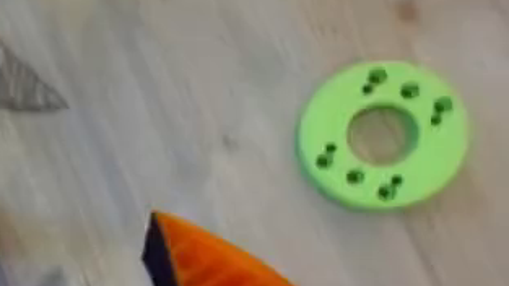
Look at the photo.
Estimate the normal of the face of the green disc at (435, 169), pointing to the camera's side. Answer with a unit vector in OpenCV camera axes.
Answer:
[0.06, -0.18, -0.98]
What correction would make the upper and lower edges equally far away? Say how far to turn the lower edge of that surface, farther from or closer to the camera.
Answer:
turn it farther from the camera by 8°
